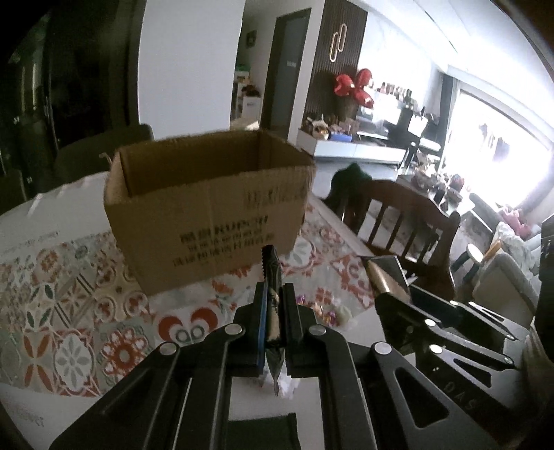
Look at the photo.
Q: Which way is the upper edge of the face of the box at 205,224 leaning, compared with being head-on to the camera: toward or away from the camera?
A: toward
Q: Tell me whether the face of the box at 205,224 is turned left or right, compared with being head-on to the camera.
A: right
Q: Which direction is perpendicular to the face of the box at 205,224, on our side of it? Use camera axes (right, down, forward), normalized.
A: (0.49, 0.64, -0.60)
